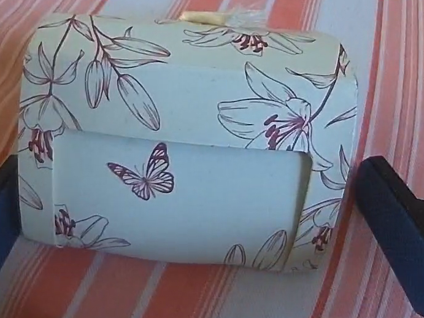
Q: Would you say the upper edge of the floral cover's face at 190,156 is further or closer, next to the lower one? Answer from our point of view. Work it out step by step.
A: Normal (right, down, forward): (0.04, 0.32, -0.95)
Result: closer
